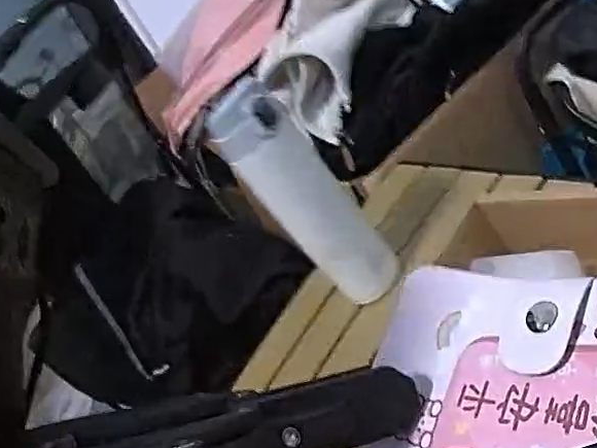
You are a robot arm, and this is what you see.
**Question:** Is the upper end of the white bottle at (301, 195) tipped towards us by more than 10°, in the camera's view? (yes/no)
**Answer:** Yes.

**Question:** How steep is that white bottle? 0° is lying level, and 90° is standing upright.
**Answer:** 89°.

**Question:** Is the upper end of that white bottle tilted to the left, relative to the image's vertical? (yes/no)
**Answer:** Yes.

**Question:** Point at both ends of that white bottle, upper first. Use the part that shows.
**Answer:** (224, 93) and (384, 293)

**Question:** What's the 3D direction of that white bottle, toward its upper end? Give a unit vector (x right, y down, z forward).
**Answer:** x=-0.61, y=-0.67, z=-0.43

